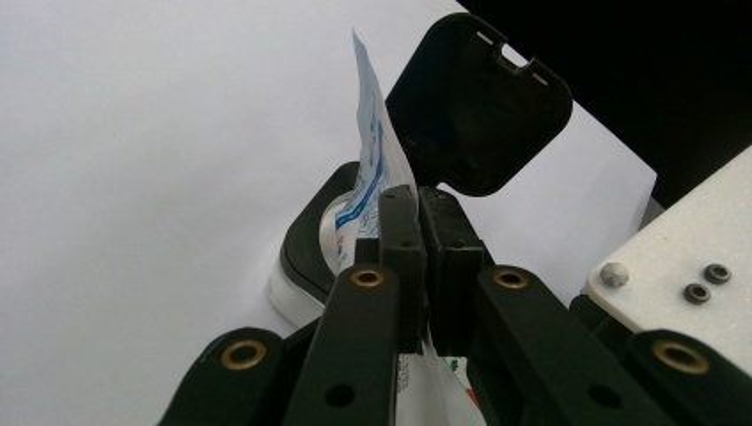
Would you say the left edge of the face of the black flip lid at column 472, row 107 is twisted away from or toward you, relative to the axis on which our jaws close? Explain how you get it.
Normal (right, down, forward): x=-0.39, y=0.55, z=-0.74
Line between the fingertips: x=1.00, y=0.00, z=0.00
Result: away from me
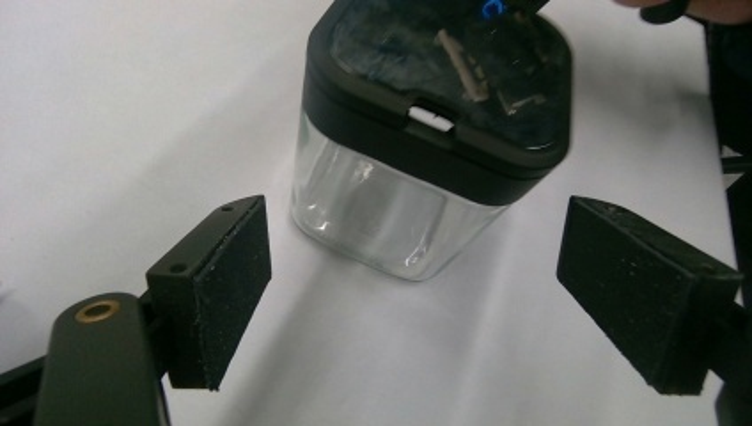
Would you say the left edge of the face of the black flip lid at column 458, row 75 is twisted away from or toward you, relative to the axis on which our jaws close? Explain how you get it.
Normal (right, down, forward): x=0.22, y=-0.48, z=-0.85
Line between the fingertips: x=1.00, y=0.00, z=0.00
Result: toward me
